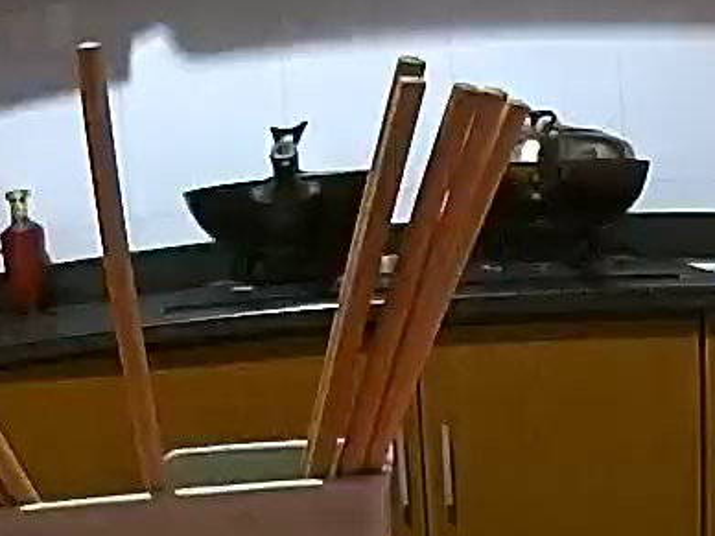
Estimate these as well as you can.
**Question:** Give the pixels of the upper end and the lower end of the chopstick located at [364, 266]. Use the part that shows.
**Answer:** [414, 57] and [317, 479]

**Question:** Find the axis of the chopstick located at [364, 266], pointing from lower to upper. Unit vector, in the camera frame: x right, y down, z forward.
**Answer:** x=0.20, y=-0.92, z=-0.34

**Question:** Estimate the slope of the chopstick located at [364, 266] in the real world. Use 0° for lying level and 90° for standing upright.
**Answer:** 65°

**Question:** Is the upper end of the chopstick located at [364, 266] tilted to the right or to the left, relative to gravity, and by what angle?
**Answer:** 16° right

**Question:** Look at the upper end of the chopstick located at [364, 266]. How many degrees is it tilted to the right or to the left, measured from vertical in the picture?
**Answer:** 13° right

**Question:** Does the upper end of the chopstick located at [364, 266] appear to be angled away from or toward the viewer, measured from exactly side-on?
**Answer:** toward

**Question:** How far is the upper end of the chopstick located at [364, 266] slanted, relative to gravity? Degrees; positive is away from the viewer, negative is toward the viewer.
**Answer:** -20

